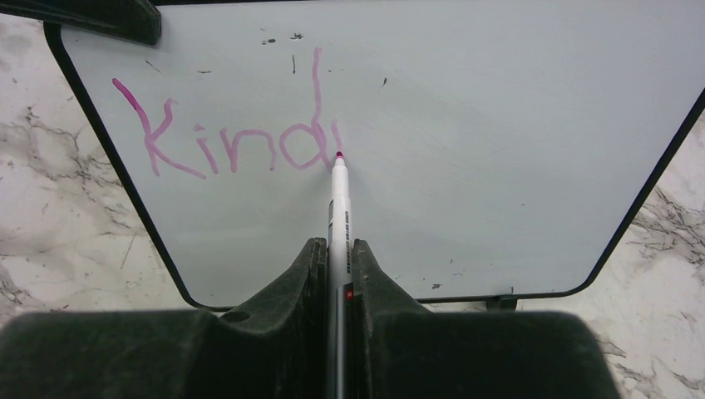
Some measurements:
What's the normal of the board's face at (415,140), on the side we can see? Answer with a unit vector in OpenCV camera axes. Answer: (0.03, 0.62, -0.78)
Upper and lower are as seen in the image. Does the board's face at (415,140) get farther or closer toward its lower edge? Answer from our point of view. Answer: Farther
